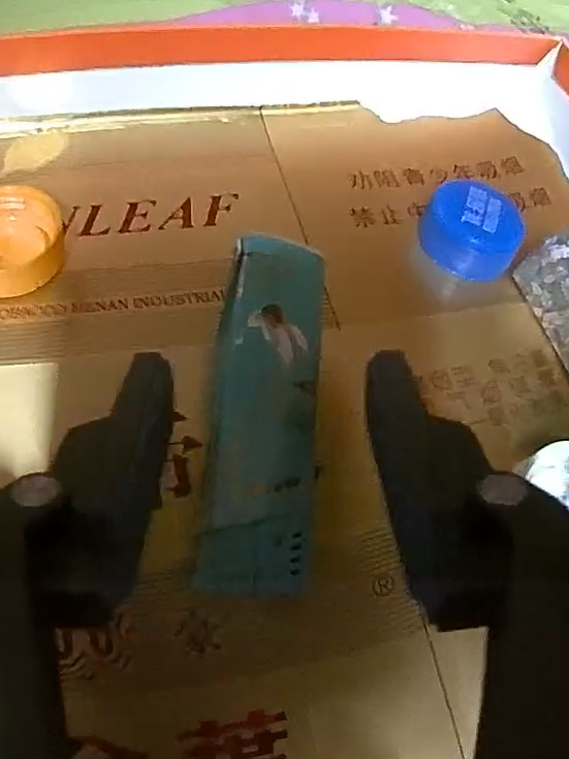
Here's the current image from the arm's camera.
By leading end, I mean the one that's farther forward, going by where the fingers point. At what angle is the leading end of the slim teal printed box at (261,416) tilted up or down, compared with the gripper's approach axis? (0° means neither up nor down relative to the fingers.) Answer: 36 degrees up.
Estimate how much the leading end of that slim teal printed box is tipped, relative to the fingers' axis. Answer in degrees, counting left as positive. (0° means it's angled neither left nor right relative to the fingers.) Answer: -4
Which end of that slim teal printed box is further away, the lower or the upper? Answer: The upper end.
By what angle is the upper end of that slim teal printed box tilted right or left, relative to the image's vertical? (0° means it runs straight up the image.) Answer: 4 degrees right.
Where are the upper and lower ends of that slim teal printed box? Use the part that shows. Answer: (274,235) and (249,596)
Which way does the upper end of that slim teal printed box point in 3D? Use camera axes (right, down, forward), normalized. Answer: [0.05, -0.92, 0.39]
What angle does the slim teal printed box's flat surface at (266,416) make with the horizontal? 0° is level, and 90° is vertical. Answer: 10 degrees.
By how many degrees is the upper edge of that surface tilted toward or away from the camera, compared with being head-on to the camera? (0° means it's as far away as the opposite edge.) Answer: 18 degrees away from the camera.
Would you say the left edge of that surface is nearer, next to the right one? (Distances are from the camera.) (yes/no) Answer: Yes.
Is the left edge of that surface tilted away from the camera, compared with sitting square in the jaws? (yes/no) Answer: No.
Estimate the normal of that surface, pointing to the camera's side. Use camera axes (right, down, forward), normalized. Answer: [0.31, -0.35, -0.88]
